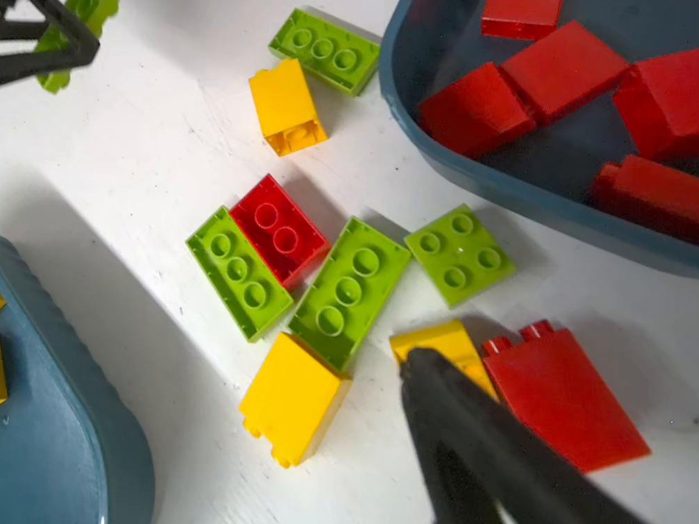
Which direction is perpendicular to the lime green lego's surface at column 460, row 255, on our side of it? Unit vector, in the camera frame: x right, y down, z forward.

x=-0.10, y=-0.14, z=-0.99

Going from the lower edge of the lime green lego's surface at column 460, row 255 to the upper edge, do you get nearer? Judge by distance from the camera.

Nope

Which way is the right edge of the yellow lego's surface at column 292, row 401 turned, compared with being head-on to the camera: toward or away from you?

Toward me

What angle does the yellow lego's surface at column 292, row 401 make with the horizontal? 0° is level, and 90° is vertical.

0°

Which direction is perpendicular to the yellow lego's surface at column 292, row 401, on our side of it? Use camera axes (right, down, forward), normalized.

x=-0.15, y=-0.16, z=-0.98

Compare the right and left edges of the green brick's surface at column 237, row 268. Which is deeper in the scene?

The left edge

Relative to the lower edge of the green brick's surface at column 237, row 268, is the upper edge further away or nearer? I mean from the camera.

Further away

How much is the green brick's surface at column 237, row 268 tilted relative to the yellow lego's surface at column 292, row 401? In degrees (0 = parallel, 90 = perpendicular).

3°

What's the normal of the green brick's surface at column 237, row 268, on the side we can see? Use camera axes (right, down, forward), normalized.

x=-0.19, y=-0.14, z=-0.97

